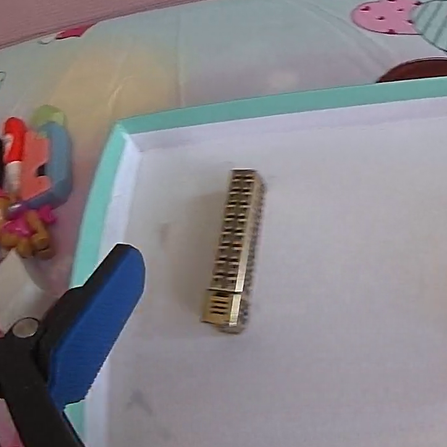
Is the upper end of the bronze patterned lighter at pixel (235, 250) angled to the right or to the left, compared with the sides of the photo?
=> right
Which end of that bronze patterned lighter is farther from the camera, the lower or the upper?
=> upper
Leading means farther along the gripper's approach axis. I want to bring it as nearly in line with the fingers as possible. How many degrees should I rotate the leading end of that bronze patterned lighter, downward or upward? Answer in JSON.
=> {"turn": "down", "degrees": 39}
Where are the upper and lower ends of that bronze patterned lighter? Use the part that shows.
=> (249, 169) and (223, 332)
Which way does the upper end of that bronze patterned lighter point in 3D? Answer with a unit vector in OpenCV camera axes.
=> x=0.18, y=-0.91, z=0.37
